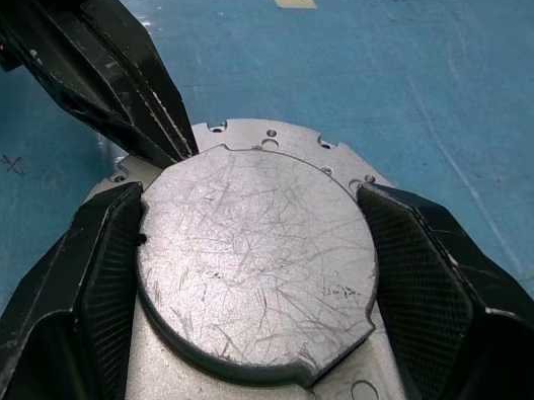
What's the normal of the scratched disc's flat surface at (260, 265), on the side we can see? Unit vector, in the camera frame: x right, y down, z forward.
x=0.10, y=-0.60, z=-0.80
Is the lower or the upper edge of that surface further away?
upper
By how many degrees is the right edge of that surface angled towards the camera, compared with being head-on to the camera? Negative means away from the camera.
-6
